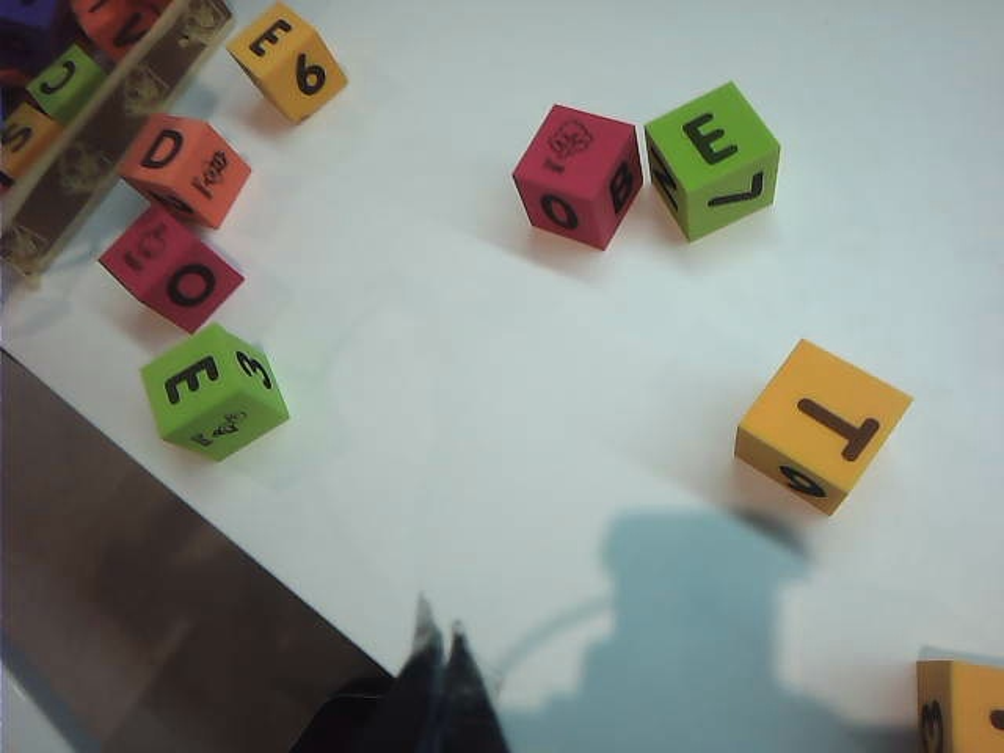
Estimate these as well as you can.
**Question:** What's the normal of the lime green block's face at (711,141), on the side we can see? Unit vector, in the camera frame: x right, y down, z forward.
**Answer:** [-0.27, -0.37, -0.89]

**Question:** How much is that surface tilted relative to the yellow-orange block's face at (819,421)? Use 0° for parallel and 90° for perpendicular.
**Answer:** 0 deg

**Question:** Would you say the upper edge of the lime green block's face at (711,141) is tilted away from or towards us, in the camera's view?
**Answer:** away from us

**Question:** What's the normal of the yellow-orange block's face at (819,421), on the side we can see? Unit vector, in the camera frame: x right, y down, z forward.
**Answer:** [-0.26, -0.37, -0.89]

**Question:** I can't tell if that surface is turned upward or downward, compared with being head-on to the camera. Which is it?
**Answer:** upward

